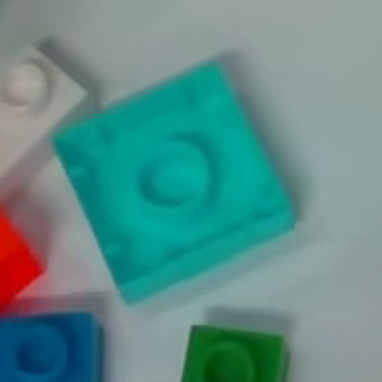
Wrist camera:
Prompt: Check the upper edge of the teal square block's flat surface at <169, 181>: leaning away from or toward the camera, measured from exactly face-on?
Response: away

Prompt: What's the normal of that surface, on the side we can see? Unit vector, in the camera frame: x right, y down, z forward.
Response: [-0.17, -0.29, -0.94]

